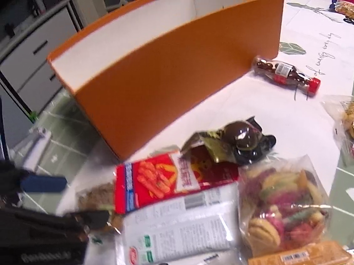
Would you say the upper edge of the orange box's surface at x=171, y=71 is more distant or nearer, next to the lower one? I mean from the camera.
nearer

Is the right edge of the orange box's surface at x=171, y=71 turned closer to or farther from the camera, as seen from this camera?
farther

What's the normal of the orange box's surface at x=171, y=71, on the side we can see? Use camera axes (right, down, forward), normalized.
x=0.59, y=0.49, z=-0.64

